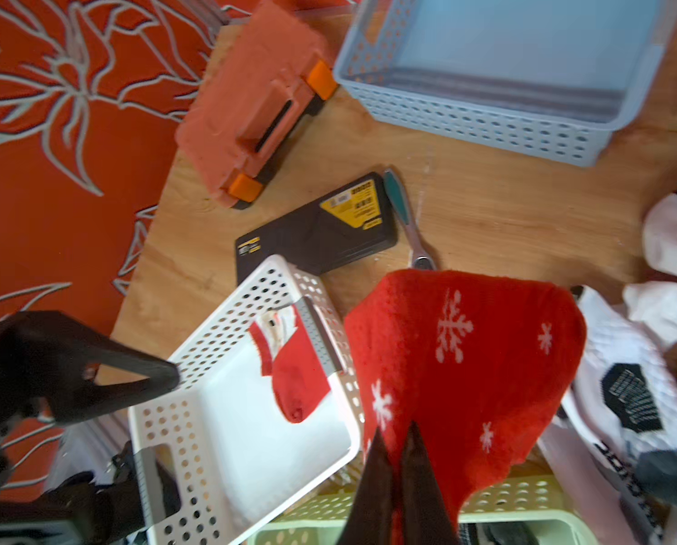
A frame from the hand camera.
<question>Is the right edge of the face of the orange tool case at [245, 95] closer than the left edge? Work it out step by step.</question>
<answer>Normal (right, down, forward): x=-0.56, y=-0.15, z=-0.81
Result: yes</answer>
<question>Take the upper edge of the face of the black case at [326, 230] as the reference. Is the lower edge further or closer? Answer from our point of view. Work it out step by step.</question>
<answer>Normal (right, down, forward): x=-0.57, y=-0.17, z=-0.80
Result: closer</answer>
